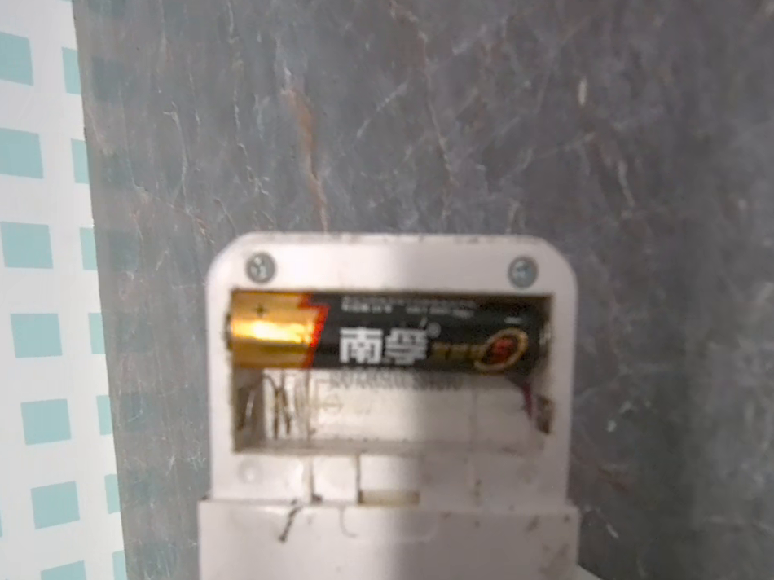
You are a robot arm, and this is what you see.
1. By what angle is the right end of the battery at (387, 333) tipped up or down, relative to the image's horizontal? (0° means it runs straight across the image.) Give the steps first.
Ends: right (548, 337); left (228, 329)
Result: Down by 2°
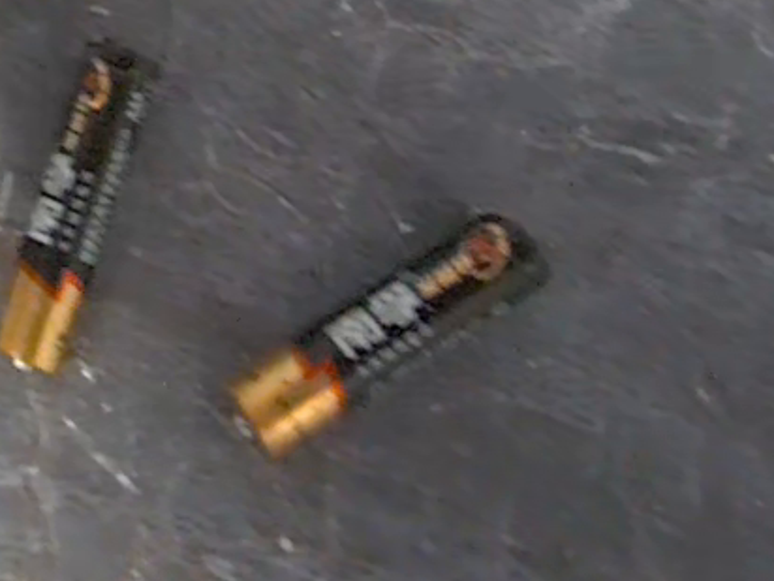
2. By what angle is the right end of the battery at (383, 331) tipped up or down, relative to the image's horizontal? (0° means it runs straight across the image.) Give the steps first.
Ends: right (530, 235); left (244, 422)
Result: Up by 33°
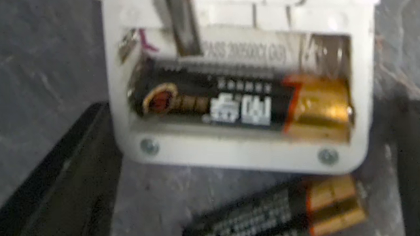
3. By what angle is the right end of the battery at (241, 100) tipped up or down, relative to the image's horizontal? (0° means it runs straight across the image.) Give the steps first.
Ends: right (352, 116); left (132, 84)
Result: Down by 8°
